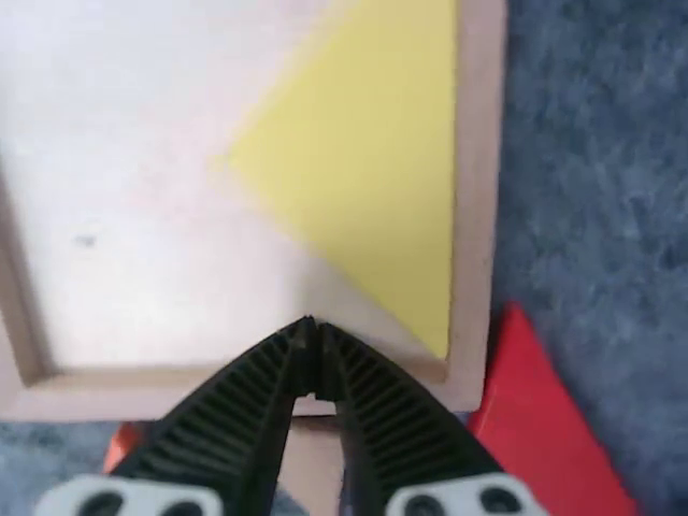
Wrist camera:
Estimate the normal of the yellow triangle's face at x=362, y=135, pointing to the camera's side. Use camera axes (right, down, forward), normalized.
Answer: [-0.10, 0.31, -0.94]
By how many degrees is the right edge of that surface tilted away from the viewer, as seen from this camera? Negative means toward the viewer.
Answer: -4
